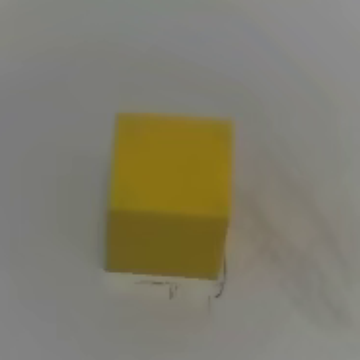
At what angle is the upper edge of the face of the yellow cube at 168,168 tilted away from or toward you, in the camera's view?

33° away

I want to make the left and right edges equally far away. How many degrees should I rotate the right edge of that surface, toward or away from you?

turn it 1° toward me

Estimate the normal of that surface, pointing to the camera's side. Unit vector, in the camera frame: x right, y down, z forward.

x=0.03, y=-0.53, z=-0.85

